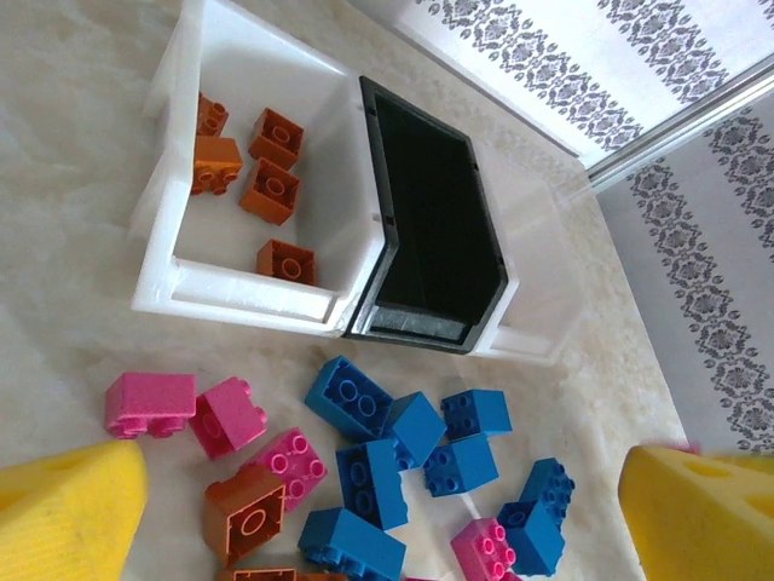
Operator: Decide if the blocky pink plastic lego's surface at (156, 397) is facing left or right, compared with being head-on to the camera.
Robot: Right
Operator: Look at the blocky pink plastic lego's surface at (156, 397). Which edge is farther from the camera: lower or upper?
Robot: The upper edge
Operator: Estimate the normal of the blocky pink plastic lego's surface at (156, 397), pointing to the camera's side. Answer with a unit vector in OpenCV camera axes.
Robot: [0.63, -0.41, -0.65]
